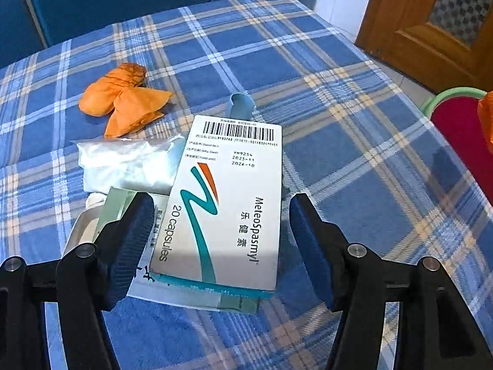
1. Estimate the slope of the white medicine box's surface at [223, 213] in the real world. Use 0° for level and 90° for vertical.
4 deg
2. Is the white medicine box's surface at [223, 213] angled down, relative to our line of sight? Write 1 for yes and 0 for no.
0
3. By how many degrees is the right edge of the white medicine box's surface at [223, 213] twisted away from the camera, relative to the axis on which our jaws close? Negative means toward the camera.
1
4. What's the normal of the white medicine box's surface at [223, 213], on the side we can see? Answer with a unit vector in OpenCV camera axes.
[0.10, -0.49, -0.86]
